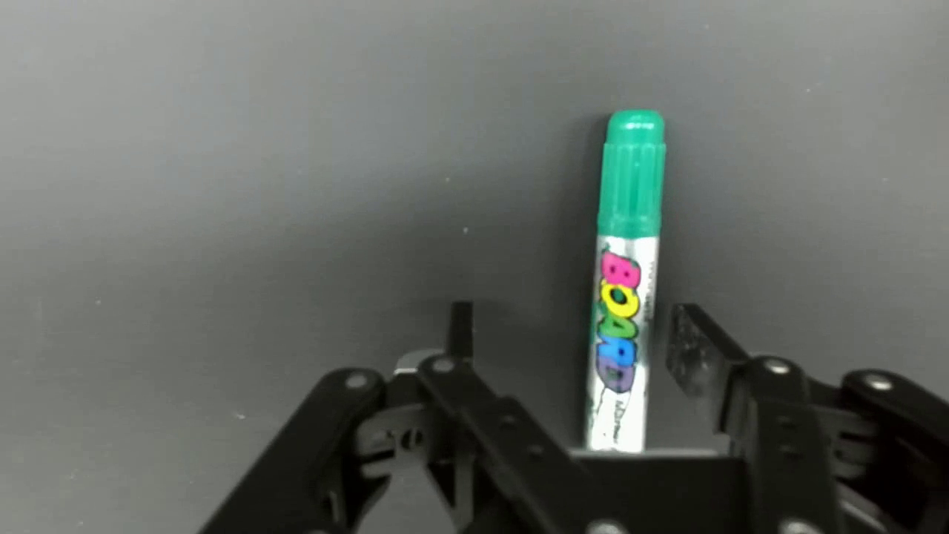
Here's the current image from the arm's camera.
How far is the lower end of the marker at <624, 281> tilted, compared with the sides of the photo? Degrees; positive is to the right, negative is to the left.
-4
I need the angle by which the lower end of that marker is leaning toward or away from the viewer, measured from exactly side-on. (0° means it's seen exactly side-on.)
16° away from the viewer.
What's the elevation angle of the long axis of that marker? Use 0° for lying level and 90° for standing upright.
5°.
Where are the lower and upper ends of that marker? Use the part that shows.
<612, 452> and <636, 110>
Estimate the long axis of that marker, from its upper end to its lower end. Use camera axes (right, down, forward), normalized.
[0.00, 0.97, 0.24]
